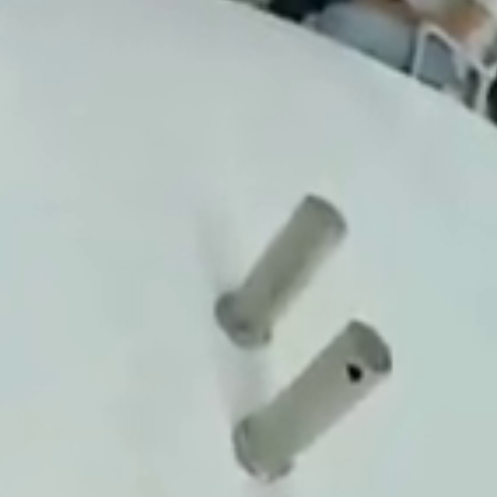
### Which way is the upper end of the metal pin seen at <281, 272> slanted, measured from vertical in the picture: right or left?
Right

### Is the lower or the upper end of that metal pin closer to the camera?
Upper

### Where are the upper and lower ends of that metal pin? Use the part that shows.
<333, 206> and <227, 336>

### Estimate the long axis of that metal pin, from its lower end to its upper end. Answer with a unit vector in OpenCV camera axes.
x=0.54, y=-0.68, z=-0.50

